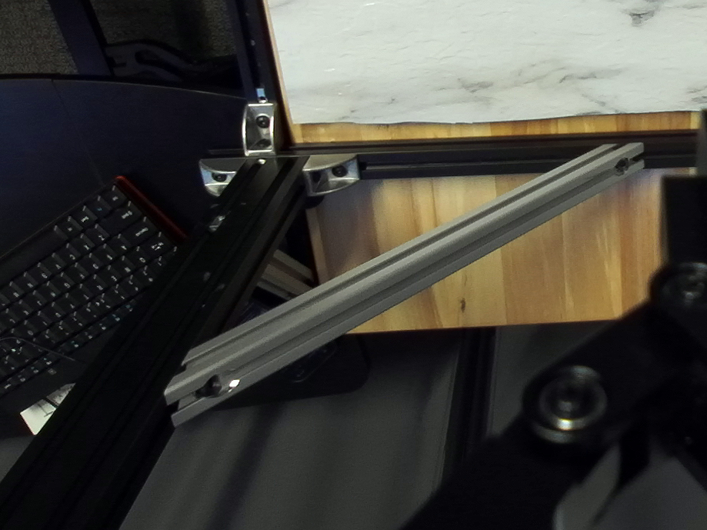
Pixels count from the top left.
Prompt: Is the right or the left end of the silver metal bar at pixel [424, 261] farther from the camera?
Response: the right end

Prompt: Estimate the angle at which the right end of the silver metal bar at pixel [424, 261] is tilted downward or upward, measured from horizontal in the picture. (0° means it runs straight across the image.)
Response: 28° upward

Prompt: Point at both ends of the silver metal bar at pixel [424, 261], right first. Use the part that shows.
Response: [642, 145] and [162, 400]

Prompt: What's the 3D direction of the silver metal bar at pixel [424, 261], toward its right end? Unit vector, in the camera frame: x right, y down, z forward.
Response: [0.84, -0.42, 0.33]

